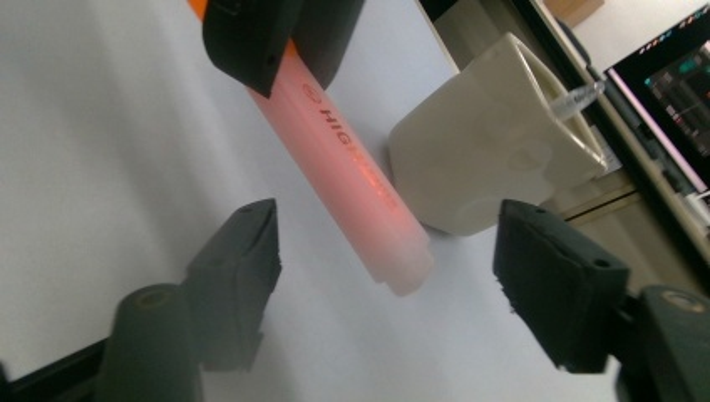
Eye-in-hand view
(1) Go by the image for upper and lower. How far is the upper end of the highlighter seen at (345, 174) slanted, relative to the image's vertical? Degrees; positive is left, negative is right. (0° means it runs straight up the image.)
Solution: 34
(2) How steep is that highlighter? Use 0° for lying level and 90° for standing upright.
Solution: 2°.
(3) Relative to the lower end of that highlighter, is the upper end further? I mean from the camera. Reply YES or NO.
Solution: YES
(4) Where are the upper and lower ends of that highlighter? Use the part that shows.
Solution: (266, 55) and (420, 286)
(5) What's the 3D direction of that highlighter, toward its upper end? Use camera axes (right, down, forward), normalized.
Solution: (-0.55, -0.83, 0.09)
